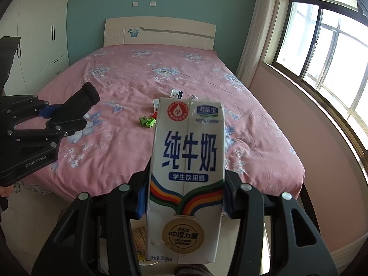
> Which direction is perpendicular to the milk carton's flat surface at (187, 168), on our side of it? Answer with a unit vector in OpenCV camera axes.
x=-0.01, y=-0.25, z=-0.97
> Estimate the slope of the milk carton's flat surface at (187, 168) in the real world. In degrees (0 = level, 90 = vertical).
31°
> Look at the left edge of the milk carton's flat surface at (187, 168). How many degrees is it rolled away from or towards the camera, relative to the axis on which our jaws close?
Away by 1°
